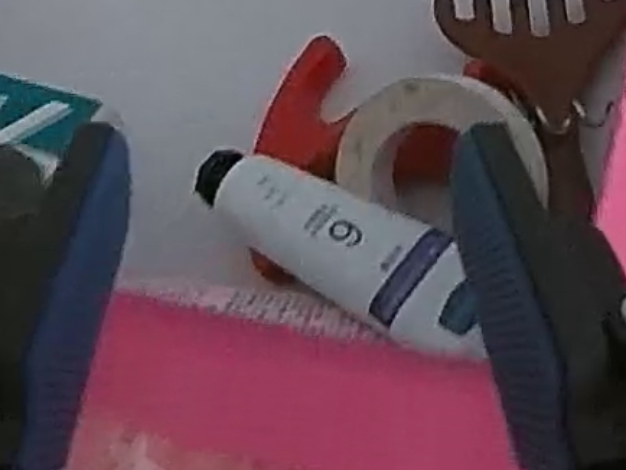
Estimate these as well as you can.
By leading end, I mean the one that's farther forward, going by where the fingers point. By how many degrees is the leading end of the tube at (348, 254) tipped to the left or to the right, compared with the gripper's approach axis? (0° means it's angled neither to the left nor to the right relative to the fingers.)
left by 41°

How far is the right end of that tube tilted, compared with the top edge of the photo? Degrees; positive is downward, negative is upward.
32

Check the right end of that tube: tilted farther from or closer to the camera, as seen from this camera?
closer

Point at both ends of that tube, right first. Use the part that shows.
(494, 340) and (206, 161)

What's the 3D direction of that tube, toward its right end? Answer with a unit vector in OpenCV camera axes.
[0.68, 0.45, -0.58]

